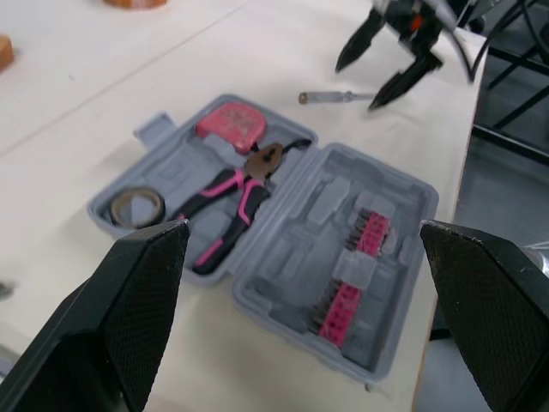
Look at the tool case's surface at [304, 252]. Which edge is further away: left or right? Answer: the right edge
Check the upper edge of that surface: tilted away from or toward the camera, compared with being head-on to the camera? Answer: away from the camera
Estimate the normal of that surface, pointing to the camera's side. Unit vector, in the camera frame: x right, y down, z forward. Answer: [0.13, -0.58, -0.81]
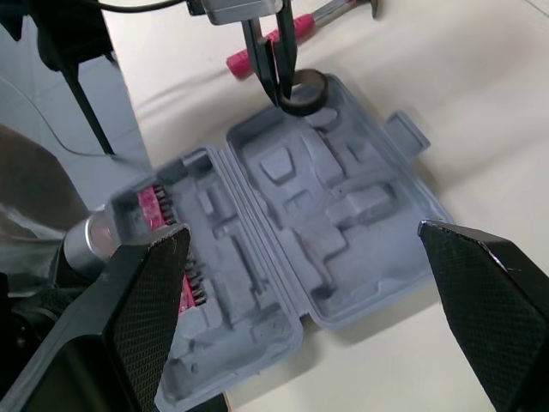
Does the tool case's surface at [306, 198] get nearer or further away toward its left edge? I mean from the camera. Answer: further away
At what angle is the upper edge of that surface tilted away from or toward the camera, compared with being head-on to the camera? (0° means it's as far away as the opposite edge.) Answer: 25 degrees away from the camera
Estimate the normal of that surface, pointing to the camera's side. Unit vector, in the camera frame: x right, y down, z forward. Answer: [-0.28, -0.39, -0.88]
